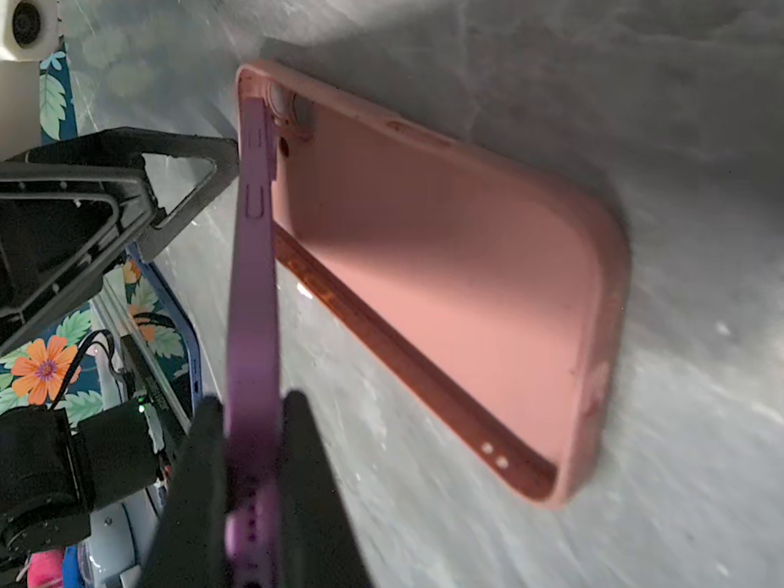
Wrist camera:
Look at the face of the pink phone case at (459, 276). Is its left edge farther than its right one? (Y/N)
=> Y
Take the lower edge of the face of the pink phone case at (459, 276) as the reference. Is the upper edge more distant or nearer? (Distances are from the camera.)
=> nearer
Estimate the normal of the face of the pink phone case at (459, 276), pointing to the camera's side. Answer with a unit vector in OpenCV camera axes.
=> [-0.76, 0.33, -0.56]
